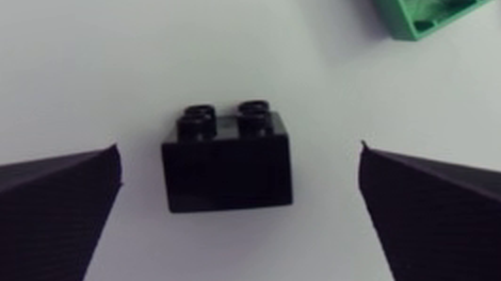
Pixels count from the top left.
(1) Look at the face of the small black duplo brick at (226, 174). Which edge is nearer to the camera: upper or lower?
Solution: Upper.
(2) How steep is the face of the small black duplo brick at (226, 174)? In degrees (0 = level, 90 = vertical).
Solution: 2 degrees.
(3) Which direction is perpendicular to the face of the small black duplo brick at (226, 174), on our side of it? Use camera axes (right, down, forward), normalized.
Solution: x=-0.01, y=0.25, z=-0.97
